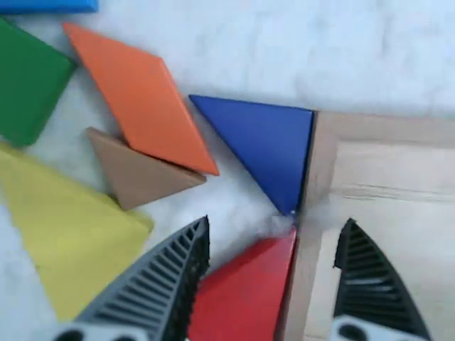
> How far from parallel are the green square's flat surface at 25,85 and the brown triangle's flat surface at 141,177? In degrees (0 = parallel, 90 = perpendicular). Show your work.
Normal (right, down, forward): x=0.10, y=0.26, z=-0.96
Other normal: x=-0.10, y=0.28, z=-0.96
Result: 11°
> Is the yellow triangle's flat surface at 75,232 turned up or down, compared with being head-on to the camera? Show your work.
Normal (right, down, forward): x=0.05, y=0.25, z=-0.97
Result: down
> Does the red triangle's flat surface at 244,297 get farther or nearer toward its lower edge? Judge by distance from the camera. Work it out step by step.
Normal (right, down, forward): x=0.11, y=0.26, z=-0.96
Result: farther
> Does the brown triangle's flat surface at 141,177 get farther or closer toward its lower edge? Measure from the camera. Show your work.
Normal (right, down, forward): x=-0.10, y=0.28, z=-0.96
Result: farther
